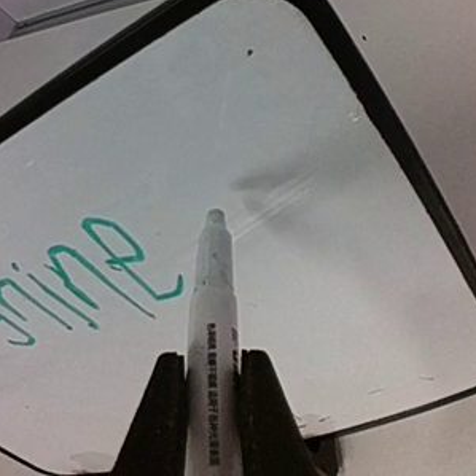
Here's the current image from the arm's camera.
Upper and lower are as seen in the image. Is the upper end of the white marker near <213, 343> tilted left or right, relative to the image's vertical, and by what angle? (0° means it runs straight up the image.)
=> 1 deg right
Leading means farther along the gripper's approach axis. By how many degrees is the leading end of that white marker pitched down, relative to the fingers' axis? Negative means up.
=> 11
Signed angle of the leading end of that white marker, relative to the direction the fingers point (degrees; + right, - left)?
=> 1
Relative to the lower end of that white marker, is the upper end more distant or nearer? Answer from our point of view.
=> More distant
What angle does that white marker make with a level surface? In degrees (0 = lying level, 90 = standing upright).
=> 28 deg
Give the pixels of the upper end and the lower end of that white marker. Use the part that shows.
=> <216, 210> and <210, 475>
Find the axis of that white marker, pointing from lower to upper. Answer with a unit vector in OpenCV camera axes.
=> (-0.03, -0.50, 0.87)
